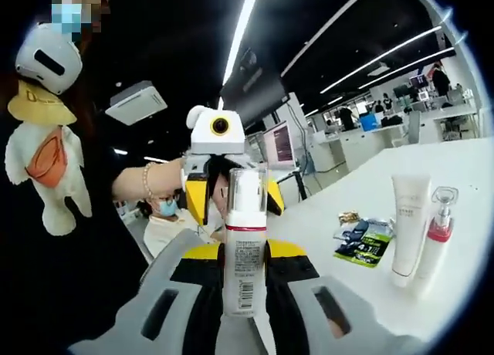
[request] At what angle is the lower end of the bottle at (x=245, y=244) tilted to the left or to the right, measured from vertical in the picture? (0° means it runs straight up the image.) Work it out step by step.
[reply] Ends: lower (x=242, y=316); upper (x=247, y=169)
Result: 2 deg left.
